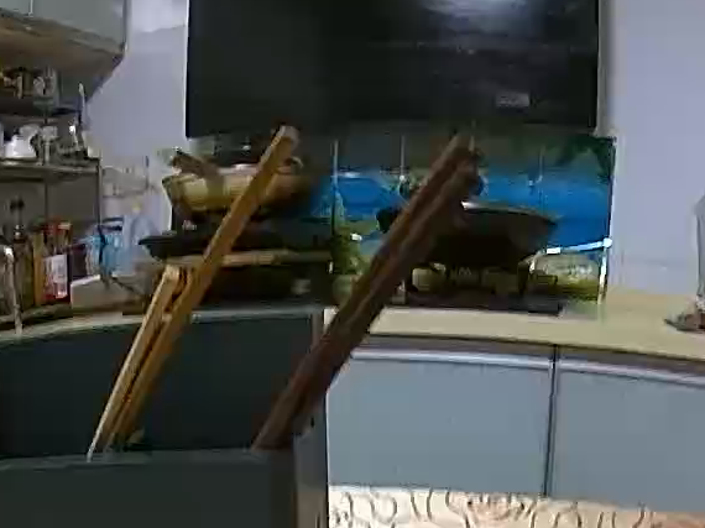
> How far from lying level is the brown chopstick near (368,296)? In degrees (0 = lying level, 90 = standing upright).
56°.
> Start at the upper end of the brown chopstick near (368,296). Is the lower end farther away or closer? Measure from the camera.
Farther away.
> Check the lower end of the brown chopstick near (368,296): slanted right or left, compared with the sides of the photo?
Left.
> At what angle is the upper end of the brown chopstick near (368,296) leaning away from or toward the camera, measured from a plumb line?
Toward the camera by 12°.
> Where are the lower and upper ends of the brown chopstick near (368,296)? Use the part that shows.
(265,454) and (478,146)
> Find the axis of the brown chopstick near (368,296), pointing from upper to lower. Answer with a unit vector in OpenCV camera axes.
(-0.53, 0.83, 0.19)
